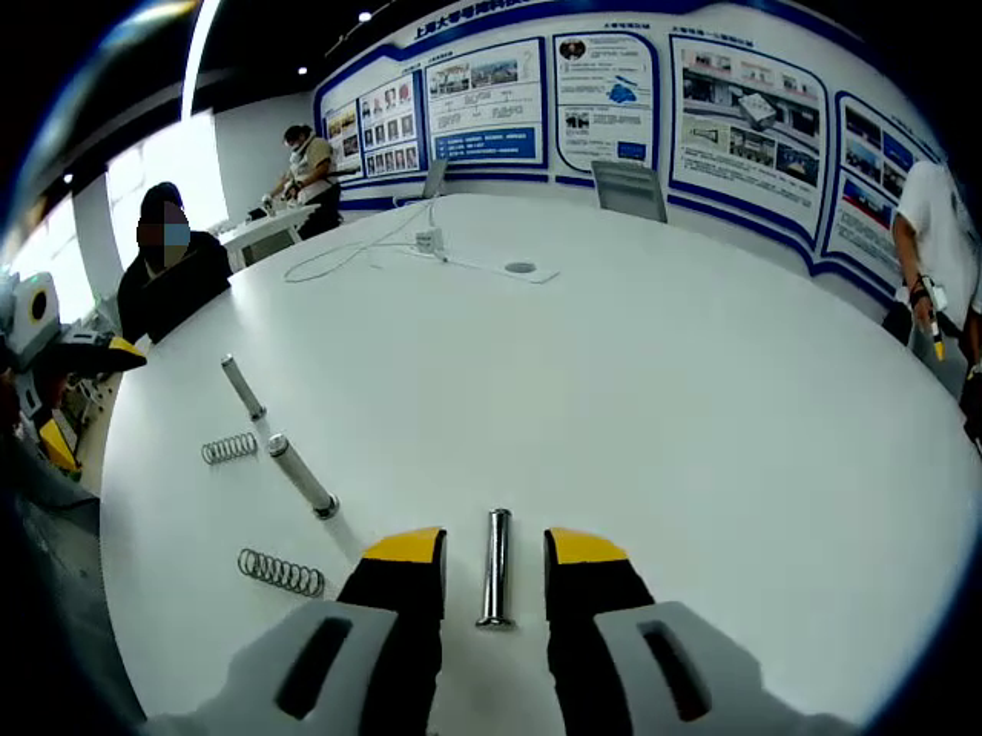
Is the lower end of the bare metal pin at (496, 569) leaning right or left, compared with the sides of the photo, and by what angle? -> left by 3 degrees
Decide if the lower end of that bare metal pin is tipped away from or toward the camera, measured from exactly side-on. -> toward
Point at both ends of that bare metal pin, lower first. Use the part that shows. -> (493, 628) and (499, 509)
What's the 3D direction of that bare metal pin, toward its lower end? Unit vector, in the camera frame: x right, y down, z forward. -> x=-0.06, y=0.54, z=-0.84
